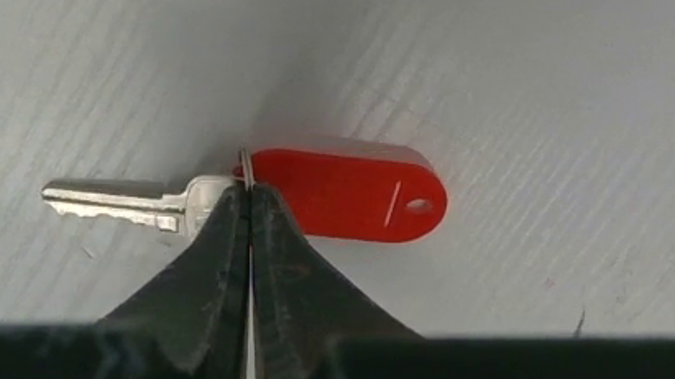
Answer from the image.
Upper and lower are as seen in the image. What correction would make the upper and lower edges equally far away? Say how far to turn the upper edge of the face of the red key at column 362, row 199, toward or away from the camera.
Turn it away from the camera by 23 degrees
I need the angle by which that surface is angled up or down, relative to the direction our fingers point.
Up by 35 degrees
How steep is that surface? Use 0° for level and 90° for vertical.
2 degrees
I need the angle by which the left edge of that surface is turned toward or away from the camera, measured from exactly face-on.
Toward the camera by 10 degrees
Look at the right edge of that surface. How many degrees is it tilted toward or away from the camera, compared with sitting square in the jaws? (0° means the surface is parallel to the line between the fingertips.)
Away from the camera by 2 degrees
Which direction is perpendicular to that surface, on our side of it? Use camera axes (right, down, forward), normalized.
(0.13, 0.37, -0.92)
